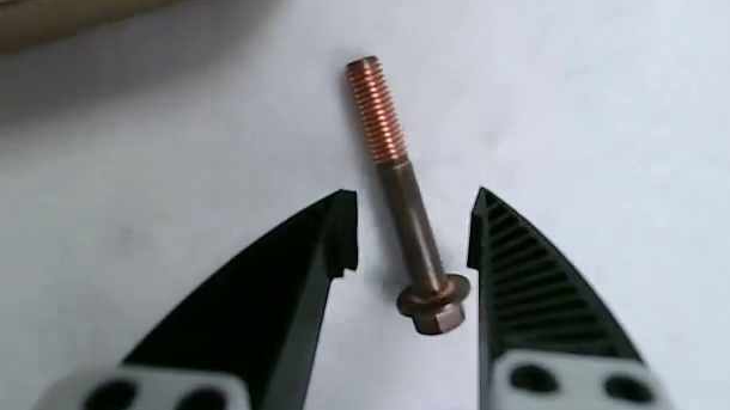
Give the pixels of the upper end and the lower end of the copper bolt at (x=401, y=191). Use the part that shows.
(x=362, y=58) and (x=444, y=333)
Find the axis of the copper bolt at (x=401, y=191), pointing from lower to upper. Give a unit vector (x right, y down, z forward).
(-0.29, -0.93, -0.23)
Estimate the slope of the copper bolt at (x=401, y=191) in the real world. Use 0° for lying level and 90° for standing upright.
2°
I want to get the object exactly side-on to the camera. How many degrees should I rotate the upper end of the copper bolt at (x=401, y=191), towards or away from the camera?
Turn it 14° away from the camera
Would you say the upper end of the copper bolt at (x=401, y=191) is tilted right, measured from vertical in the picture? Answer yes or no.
No
